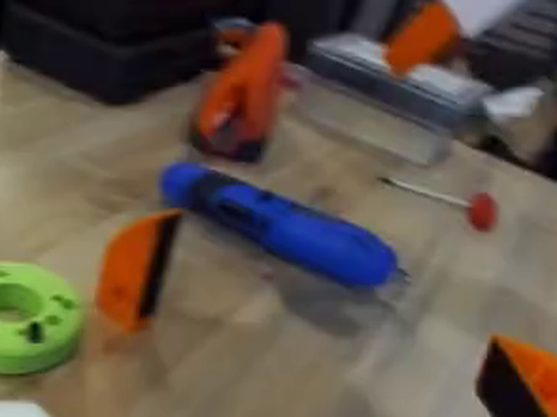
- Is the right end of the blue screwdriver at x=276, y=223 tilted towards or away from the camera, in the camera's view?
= towards
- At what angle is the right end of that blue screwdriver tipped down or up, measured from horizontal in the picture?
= 24 deg down
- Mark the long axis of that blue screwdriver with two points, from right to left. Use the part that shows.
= x=394, y=274 and x=162, y=173
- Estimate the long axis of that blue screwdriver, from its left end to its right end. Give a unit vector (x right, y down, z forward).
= x=0.89, y=0.39, z=-0.24
